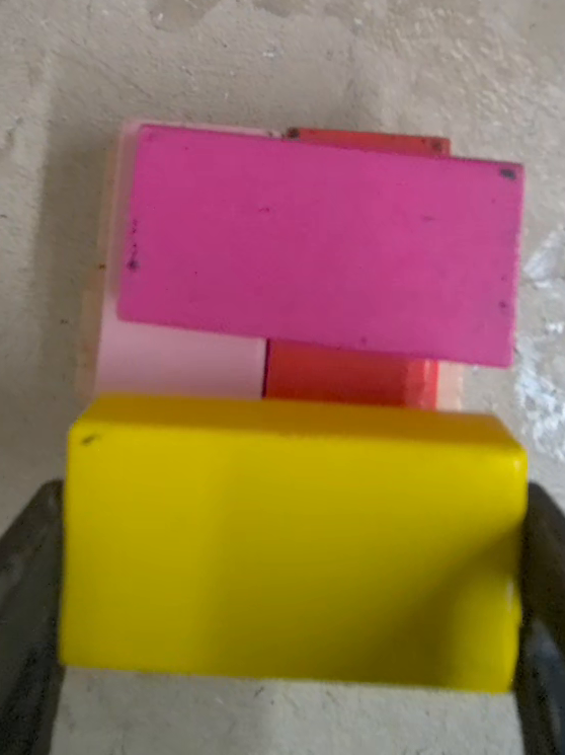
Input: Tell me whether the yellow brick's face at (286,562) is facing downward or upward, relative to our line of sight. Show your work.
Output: Normal (right, down, forward): [-0.03, 0.28, -0.96]
Result: Down.
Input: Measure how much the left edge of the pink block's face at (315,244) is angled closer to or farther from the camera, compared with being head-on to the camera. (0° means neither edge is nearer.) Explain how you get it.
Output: Normal (right, down, forward): [-0.06, 0.23, -0.97]
Result: Farther by 1 degree.
